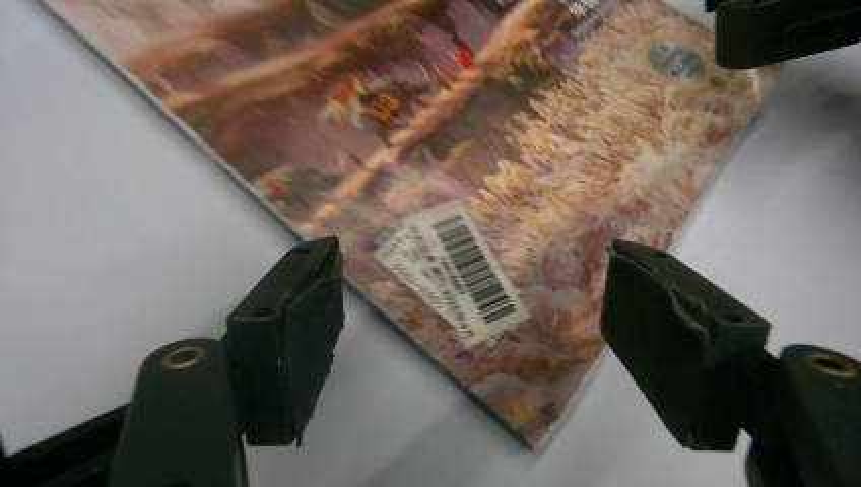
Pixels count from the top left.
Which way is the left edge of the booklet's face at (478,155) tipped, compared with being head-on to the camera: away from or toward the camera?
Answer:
Toward.
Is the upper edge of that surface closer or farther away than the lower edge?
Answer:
Farther away.
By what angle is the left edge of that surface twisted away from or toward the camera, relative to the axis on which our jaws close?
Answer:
8° toward.
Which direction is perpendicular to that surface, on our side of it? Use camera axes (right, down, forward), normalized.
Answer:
(0.14, -0.45, -0.88)
